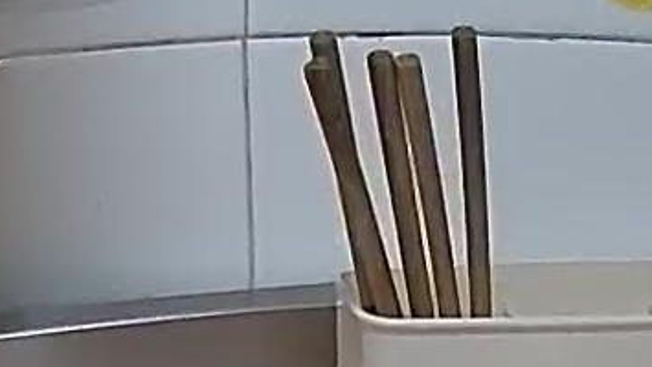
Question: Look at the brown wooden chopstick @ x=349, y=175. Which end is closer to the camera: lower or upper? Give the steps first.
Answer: Ends: upper x=313, y=32; lower x=384, y=319
Axis, lower to upper (right, down, forward): (-0.21, -0.80, -0.57)
Result: Upper

